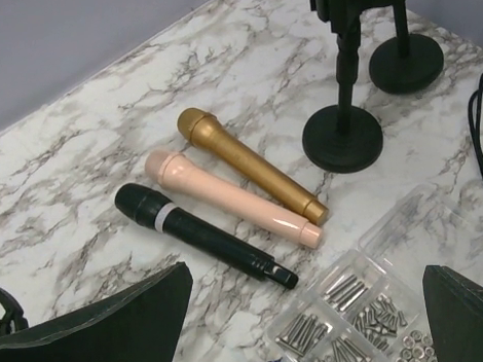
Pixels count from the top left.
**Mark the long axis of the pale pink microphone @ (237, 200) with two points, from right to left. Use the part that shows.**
(319, 240) and (147, 158)

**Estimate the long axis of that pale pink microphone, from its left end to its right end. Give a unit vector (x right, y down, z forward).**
x=0.85, y=0.39, z=-0.36

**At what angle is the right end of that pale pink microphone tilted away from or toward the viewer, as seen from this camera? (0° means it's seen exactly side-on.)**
toward the viewer by 22°

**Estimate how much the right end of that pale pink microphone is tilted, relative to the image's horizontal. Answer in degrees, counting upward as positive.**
-26

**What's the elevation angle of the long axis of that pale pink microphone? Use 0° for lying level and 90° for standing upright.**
4°

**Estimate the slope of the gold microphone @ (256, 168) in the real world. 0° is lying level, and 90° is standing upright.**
5°

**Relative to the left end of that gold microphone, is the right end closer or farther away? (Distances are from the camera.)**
closer

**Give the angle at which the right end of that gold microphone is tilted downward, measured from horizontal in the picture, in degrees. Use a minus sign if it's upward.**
36

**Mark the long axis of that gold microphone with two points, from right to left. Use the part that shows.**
(325, 219) and (181, 113)

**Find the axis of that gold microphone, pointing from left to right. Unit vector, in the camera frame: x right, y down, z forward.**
x=0.72, y=0.55, z=-0.42

